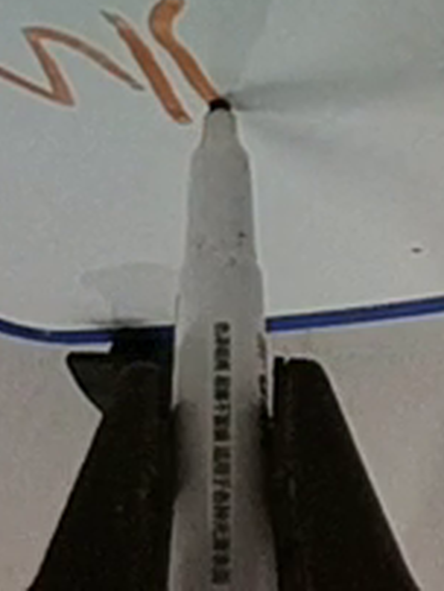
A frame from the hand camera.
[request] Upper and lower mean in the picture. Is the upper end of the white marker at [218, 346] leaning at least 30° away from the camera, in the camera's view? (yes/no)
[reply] yes
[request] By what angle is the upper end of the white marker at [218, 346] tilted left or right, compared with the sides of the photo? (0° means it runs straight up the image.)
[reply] 1° right
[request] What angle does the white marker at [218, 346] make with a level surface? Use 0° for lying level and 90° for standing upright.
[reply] 36°
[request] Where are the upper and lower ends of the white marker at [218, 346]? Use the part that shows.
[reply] [223, 103] and [213, 590]
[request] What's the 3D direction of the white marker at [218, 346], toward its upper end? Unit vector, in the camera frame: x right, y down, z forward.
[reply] x=0.01, y=-0.63, z=0.78
